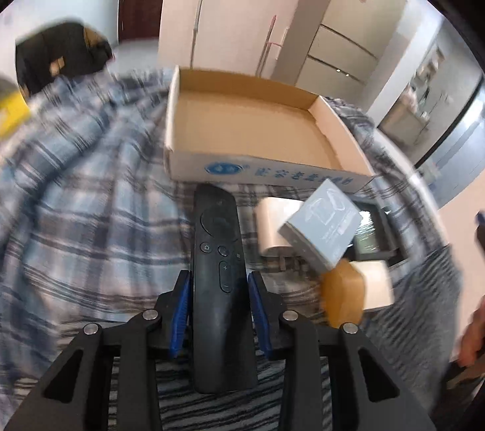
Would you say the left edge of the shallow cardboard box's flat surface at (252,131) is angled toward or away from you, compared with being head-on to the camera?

toward

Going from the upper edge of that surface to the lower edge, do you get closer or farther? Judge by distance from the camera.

closer

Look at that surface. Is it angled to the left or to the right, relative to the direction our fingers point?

right

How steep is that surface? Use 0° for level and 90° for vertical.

2 degrees

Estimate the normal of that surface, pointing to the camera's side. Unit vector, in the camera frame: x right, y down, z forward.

x=0.29, y=-0.45, z=-0.84

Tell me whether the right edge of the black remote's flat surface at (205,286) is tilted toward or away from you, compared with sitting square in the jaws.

away

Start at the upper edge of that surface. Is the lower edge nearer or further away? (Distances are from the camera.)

nearer

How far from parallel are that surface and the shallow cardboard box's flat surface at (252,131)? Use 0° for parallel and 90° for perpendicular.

14 degrees

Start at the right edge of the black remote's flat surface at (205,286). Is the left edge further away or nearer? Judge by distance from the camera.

nearer

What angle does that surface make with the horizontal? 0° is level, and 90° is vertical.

13 degrees

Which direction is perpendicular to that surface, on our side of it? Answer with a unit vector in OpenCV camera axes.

x=0.29, y=-0.65, z=-0.70

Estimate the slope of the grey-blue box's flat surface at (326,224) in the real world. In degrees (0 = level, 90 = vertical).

5 degrees

